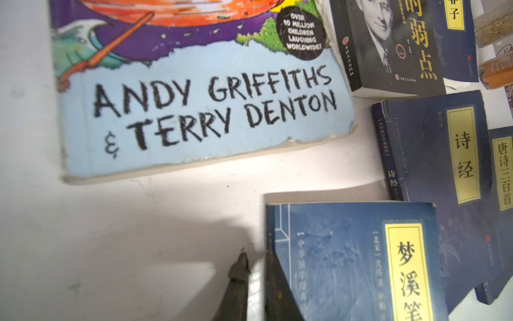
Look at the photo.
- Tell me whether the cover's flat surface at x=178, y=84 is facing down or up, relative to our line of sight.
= up
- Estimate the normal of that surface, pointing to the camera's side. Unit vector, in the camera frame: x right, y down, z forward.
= [0.35, -0.16, -0.92]
